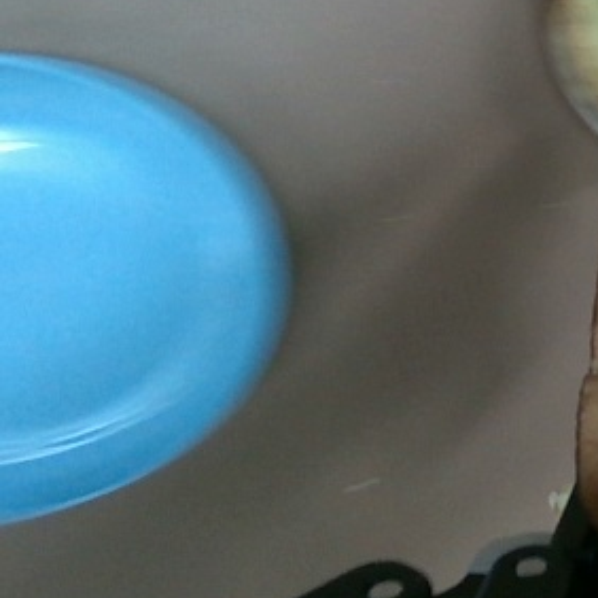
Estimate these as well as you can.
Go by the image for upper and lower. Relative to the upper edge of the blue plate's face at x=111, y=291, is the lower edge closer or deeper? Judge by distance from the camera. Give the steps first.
Normal (right, down, forward): (0.06, 0.30, -0.95)
Result: deeper
